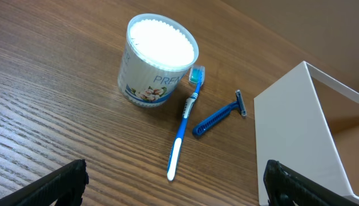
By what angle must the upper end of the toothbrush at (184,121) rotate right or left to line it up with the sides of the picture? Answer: turn it left by 17°
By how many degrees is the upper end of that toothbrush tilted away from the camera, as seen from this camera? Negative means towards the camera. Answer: 38
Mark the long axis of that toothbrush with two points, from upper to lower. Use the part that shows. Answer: (202,66) and (166,179)
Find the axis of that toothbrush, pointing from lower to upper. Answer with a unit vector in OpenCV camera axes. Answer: [0.27, -0.73, 0.63]
